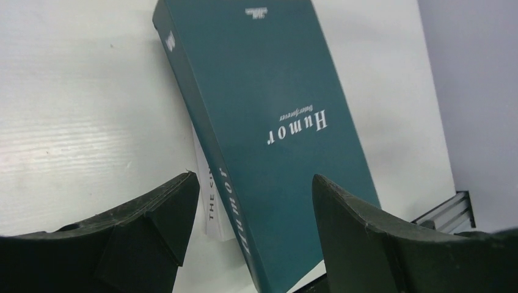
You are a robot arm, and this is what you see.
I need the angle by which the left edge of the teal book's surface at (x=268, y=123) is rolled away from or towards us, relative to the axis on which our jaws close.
towards by 34 degrees
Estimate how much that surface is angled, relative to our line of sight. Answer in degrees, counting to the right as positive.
35
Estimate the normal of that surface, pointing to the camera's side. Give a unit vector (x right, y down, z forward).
[0.53, -0.13, -0.84]
